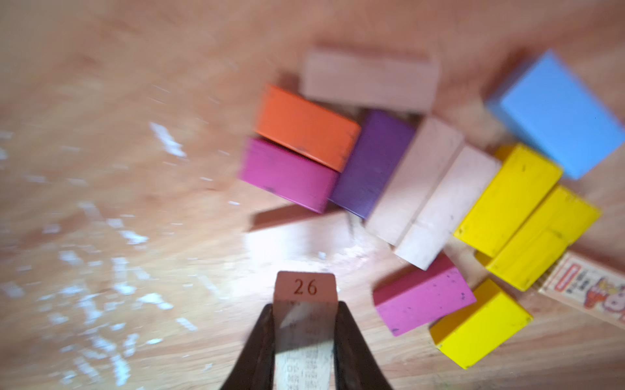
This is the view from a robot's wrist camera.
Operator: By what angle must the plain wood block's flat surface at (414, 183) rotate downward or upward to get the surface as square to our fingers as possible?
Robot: Turn it 13 degrees down.
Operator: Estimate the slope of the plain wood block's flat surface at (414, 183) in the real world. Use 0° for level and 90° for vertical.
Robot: 2 degrees.
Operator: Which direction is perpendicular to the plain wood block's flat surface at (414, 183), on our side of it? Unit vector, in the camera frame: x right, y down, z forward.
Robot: (-0.14, 0.25, -0.96)
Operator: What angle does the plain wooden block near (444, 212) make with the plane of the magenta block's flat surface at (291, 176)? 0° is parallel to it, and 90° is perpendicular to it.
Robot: 1 degree.
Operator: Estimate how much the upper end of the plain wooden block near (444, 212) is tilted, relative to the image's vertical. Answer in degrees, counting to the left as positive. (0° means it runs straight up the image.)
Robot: -36
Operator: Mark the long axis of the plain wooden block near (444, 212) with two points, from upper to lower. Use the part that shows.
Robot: (487, 153) and (407, 263)
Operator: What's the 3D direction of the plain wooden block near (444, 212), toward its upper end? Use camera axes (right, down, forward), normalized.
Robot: (0.46, -0.84, -0.29)
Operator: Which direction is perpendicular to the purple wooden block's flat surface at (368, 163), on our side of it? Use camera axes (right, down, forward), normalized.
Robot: (-0.12, 0.27, -0.96)
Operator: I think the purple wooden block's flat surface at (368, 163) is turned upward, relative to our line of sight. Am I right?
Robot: No.
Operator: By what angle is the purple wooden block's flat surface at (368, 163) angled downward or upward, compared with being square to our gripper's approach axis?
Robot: 12 degrees up.
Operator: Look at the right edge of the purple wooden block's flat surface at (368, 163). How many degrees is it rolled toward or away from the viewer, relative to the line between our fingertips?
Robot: 8 degrees toward.
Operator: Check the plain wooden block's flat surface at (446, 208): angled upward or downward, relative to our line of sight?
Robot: Down.
